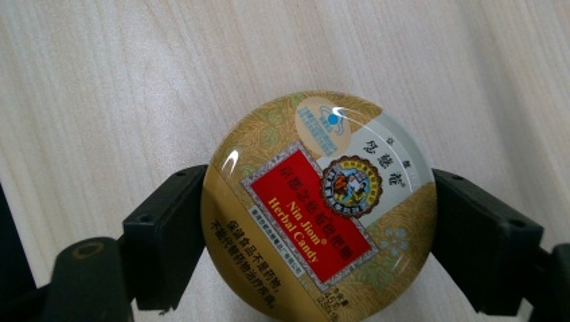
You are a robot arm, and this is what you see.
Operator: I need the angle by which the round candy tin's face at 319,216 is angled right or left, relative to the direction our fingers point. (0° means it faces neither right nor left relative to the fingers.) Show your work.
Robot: Normal (right, down, forward): x=0.01, y=0.01, z=-1.00
Fingers: x=-0.01, y=-0.29, z=0.96
Result: 0 deg
